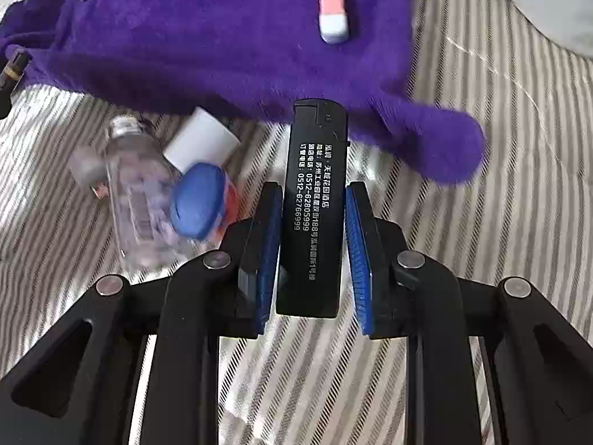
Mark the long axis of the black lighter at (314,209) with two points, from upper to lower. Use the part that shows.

(321,99) and (307,318)

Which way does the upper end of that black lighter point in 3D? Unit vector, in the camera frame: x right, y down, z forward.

x=0.08, y=-0.99, z=0.09

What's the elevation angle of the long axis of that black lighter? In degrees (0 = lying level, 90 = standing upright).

5°

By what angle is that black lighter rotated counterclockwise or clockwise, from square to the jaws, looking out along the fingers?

clockwise by 5°

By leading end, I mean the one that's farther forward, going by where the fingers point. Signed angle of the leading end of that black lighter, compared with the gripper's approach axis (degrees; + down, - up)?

-51

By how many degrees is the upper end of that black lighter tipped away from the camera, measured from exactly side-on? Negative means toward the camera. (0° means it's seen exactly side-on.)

8

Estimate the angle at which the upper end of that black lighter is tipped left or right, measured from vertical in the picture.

right by 4°

